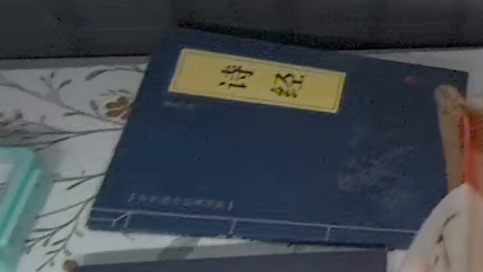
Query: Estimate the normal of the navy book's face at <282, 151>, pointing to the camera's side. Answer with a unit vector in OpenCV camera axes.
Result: (-0.14, -0.49, -0.86)
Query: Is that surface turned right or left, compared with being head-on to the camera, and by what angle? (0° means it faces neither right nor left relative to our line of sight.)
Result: left by 7 degrees
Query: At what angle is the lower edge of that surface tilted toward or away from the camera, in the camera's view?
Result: toward the camera by 29 degrees
